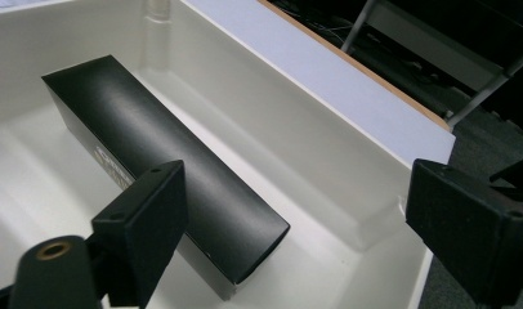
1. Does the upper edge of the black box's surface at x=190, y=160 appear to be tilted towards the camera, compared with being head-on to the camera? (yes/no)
No
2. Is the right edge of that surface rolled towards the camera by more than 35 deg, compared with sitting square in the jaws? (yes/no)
No
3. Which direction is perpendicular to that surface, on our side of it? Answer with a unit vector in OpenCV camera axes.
x=0.23, y=-0.56, z=-0.80
